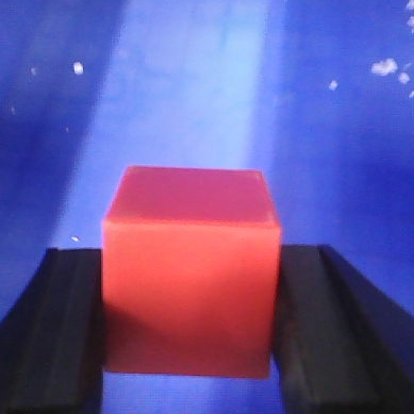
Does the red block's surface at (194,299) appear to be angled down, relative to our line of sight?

yes

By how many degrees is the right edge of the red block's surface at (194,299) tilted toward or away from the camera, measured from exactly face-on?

0 degrees

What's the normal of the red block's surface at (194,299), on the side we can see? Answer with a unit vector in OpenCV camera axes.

[0.03, 0.50, -0.87]

